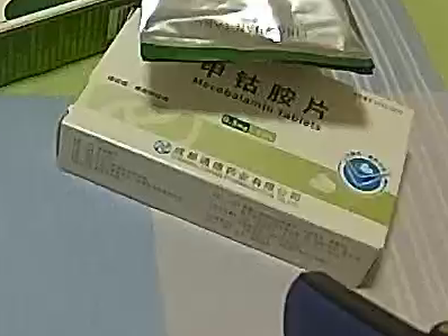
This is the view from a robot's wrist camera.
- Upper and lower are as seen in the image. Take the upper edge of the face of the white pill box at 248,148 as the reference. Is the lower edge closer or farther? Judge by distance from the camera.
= closer
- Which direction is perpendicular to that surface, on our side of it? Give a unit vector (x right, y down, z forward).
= [0.20, -0.60, -0.77]
